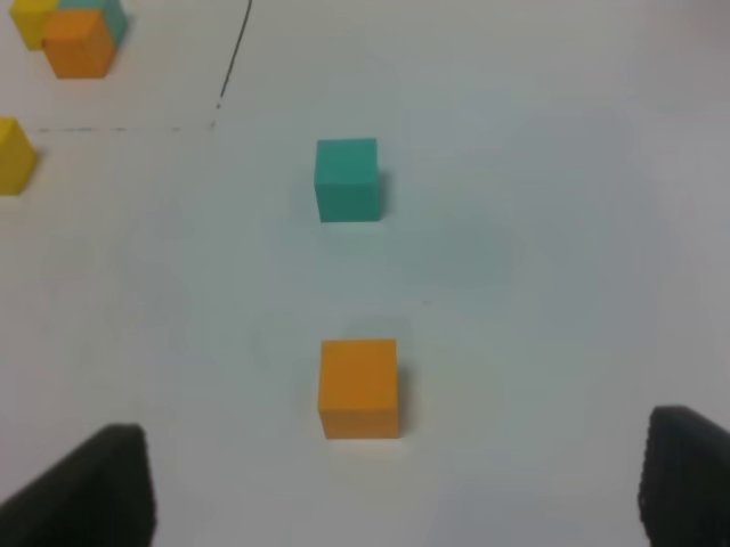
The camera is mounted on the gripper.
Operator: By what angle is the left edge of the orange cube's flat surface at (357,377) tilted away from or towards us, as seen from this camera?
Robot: 5 degrees away
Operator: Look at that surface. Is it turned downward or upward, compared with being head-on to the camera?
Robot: up
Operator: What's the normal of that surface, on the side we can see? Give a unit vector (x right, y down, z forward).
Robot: (-0.07, -0.59, -0.81)
